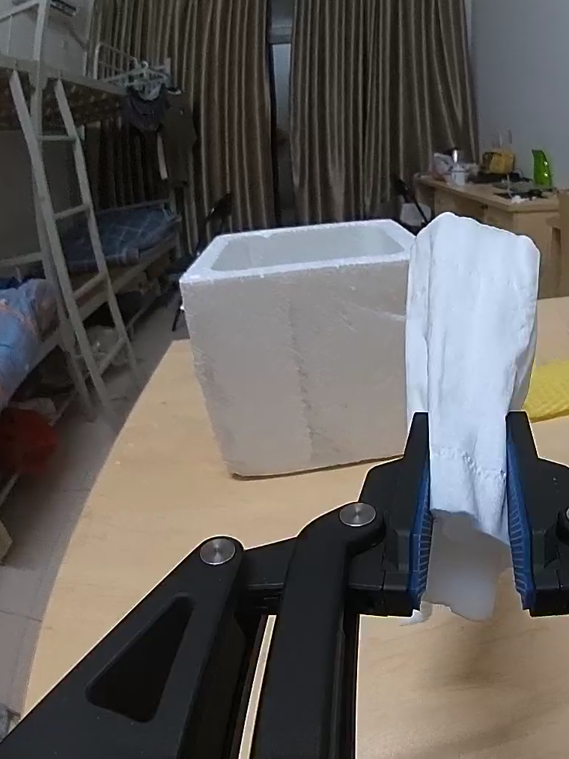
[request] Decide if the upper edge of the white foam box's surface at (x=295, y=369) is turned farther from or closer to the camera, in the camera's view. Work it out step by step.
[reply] Normal (right, down, forward): x=0.00, y=0.46, z=-0.89
Result: closer to the camera
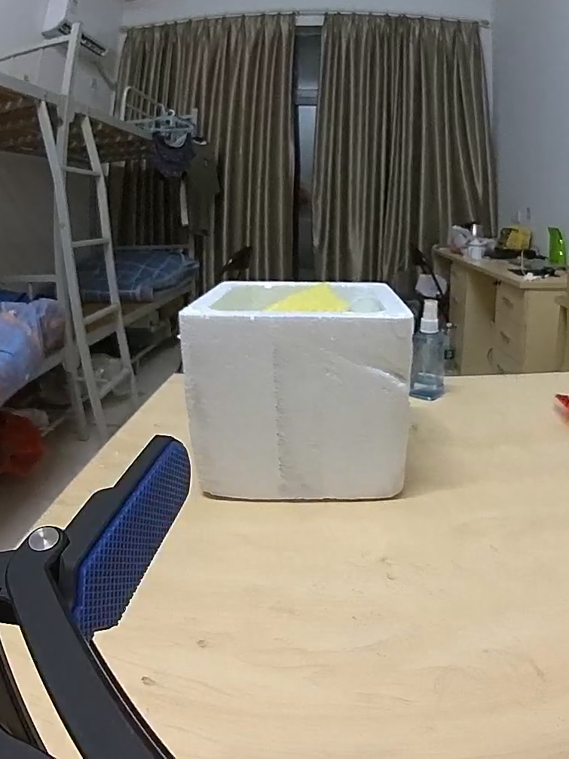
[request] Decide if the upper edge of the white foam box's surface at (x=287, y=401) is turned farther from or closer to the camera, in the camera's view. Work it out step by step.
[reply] Normal (right, down, forward): x=-0.07, y=0.35, z=-0.94
Result: closer to the camera
